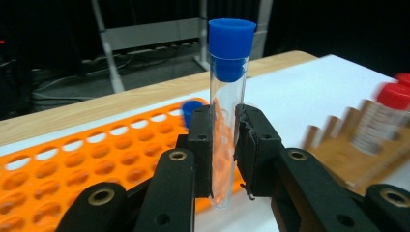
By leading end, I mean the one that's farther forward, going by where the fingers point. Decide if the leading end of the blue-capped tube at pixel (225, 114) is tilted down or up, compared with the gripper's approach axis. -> down
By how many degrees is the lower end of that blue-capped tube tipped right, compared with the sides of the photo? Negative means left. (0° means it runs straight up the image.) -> -3
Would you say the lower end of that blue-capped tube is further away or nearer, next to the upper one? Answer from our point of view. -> further away
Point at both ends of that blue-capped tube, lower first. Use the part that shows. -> (220, 208) and (230, 18)
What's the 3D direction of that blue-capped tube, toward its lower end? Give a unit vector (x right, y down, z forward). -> (0.01, 0.83, 0.56)
